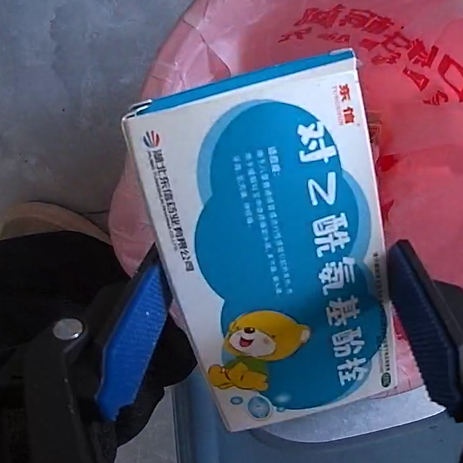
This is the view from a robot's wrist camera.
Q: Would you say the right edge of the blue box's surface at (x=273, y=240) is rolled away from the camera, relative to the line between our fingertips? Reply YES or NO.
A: YES
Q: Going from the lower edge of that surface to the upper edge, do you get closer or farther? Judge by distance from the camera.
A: Closer.
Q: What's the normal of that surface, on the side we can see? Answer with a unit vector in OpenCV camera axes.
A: x=0.04, y=0.36, z=-0.93
